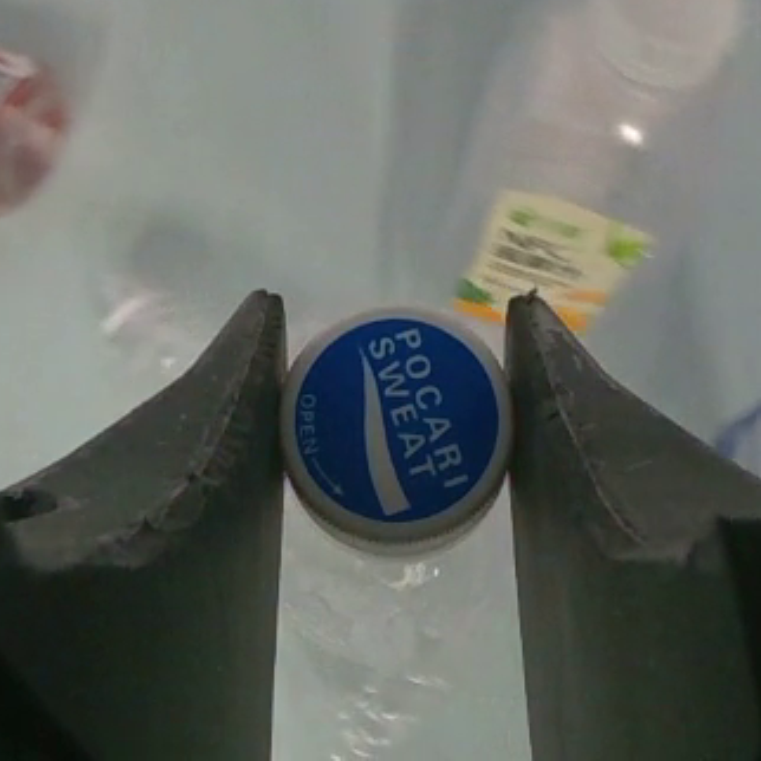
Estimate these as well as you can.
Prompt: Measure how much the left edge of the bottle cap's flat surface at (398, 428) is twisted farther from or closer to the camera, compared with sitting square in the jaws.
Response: closer by 2 degrees

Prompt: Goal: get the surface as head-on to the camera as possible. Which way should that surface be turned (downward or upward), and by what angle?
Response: turn it down by 17 degrees

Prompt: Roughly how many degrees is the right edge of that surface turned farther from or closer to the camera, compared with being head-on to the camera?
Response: farther by 1 degree

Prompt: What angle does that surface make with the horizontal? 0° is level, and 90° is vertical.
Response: 5 degrees

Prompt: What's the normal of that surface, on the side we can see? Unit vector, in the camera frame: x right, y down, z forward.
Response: (0.00, -0.33, -0.94)

